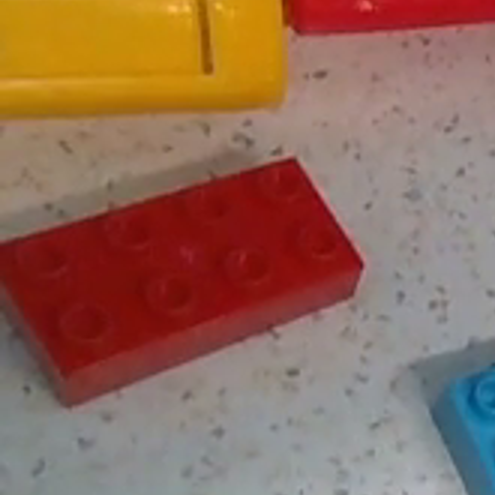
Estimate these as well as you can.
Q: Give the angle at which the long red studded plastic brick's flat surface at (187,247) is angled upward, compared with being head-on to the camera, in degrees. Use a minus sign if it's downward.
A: 25
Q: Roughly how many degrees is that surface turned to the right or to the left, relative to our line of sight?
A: right by 3°
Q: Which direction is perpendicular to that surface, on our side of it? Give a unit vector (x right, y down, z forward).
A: x=0.08, y=-0.42, z=-0.91
